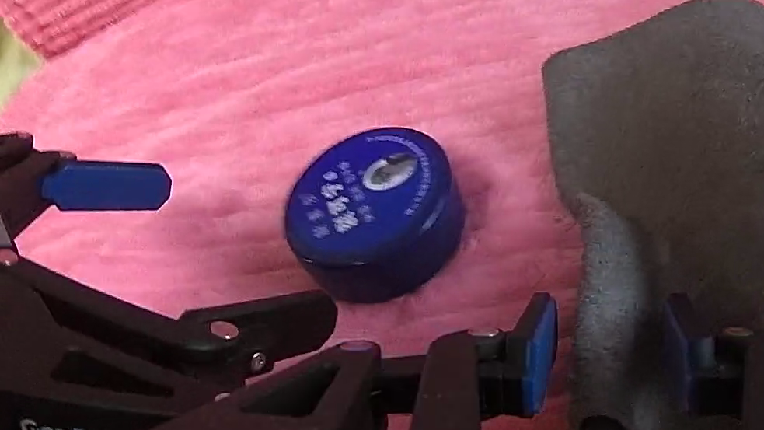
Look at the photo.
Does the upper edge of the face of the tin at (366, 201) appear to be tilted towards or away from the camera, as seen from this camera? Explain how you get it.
Normal (right, down, forward): x=-0.38, y=-0.58, z=-0.72
Result: Away
